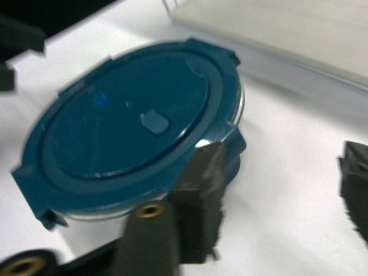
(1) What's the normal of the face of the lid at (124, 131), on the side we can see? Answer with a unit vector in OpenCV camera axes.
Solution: [-0.39, -0.59, -0.71]
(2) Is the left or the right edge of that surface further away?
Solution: The left edge.
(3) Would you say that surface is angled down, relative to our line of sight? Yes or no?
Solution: No.
